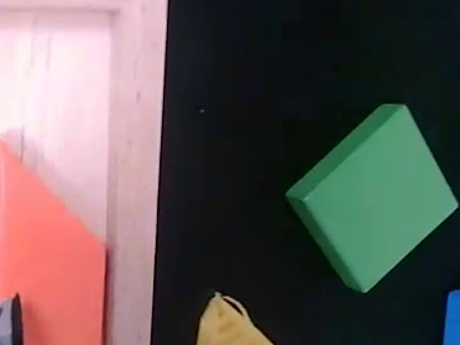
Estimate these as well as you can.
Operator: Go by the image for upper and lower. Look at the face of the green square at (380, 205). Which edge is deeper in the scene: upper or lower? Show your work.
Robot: Normal (right, down, forward): [0.49, 0.14, -0.86]
Result: The lower edge
